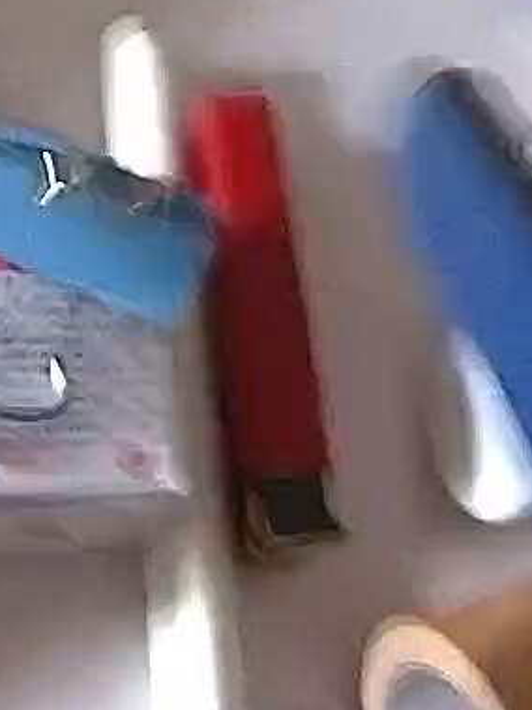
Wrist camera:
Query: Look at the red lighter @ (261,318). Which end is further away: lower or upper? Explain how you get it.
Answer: Ends: upper (228,86); lower (288,547)
Axis, lower to upper (right, down, forward): x=-0.14, y=-0.95, z=0.30
Result: Upper
